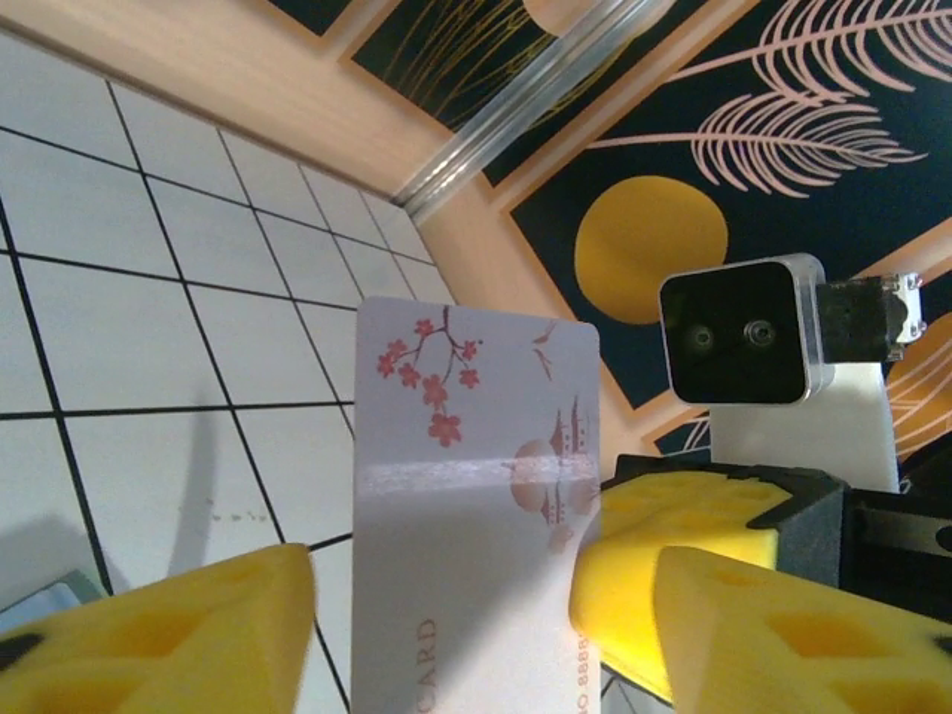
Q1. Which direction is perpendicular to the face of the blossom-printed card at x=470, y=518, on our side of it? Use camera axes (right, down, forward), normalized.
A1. (0.57, -0.01, -0.82)

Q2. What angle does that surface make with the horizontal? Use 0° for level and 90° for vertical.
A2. 41°.

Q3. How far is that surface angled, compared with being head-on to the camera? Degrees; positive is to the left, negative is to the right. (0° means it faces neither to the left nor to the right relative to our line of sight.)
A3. -35

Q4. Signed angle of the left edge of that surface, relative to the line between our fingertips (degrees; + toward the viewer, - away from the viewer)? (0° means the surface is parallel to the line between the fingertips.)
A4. 35

